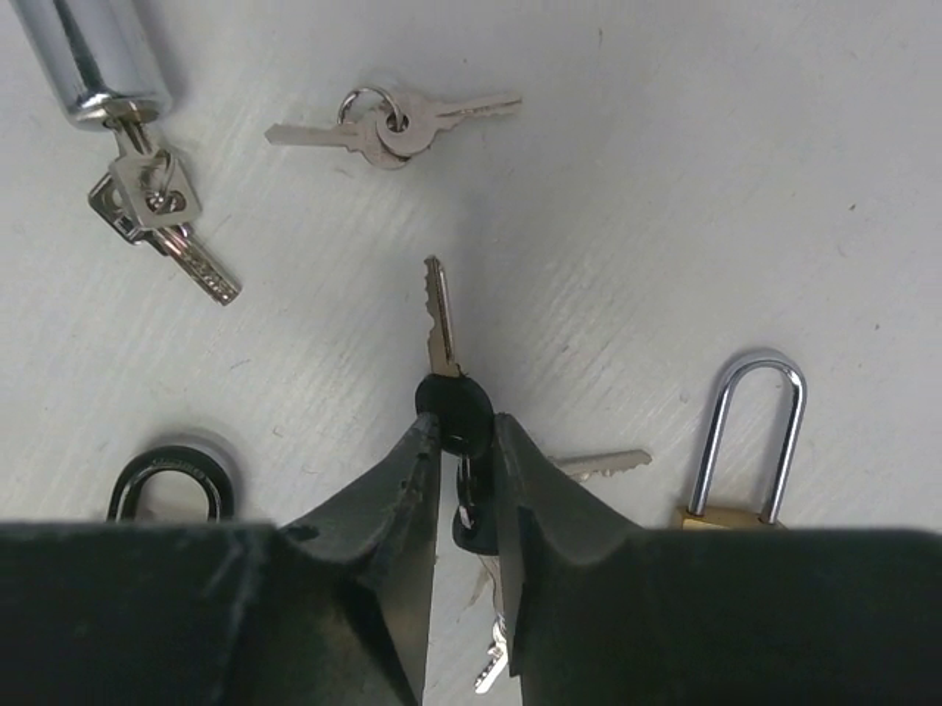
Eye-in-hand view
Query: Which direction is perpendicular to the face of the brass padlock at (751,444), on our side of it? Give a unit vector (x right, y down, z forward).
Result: (0.02, 0.25, -0.97)
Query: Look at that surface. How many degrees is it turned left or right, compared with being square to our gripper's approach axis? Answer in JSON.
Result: {"direction": "right", "degrees": 1}
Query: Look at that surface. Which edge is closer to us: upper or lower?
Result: Upper
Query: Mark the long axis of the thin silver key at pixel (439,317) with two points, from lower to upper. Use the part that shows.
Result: (445,378) and (433,256)
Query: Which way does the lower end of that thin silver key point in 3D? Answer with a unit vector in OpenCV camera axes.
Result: (0.08, 0.97, 0.24)
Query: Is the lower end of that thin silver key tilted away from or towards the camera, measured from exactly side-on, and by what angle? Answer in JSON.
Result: {"direction": "away", "degrees": 10}
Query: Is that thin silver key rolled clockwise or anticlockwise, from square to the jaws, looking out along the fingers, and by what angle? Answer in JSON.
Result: {"direction": "anticlockwise", "degrees": 6}
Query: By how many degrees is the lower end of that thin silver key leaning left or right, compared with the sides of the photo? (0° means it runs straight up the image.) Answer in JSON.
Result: {"direction": "right", "degrees": 6}
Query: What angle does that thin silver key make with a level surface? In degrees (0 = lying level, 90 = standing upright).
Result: 1°
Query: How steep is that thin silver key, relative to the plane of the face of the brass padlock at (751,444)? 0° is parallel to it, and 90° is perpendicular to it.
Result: 0°
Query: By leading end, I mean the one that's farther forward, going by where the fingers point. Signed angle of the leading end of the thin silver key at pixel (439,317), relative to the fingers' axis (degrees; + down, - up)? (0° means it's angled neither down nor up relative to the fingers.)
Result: -54
